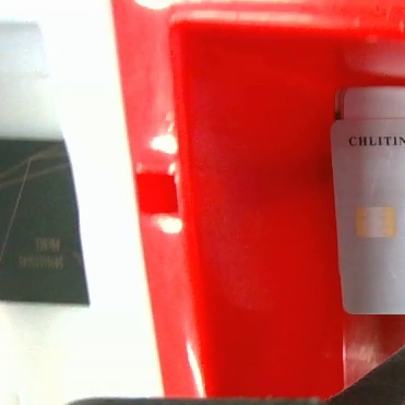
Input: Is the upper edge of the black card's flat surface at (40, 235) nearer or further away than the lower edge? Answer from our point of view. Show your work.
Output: Normal (right, down, forward): x=-0.48, y=0.18, z=-0.86
Result: Nearer
